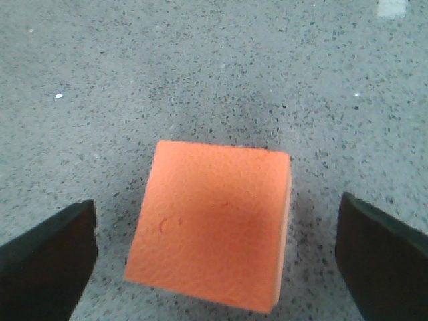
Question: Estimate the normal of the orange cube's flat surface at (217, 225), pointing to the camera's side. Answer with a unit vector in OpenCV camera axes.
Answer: (-0.20, -0.33, -0.92)

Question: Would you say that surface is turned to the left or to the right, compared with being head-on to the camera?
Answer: Left.

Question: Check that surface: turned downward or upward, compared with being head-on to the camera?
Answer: Up.

